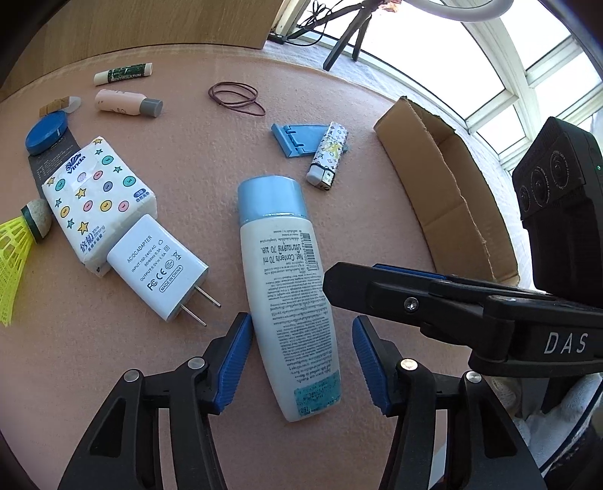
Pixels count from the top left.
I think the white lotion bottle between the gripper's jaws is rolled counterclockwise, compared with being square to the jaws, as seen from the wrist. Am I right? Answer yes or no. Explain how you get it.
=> Ends: upper (262, 176); lower (317, 416)
Axis, lower to upper (right, down, forward): (-0.23, -0.95, 0.22)
Fingers: (-0.01, -0.21, 0.98)
Result: yes
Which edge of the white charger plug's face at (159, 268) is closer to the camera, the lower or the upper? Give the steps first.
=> Normal (right, down, forward): (0.40, -0.37, -0.84)
Result: lower
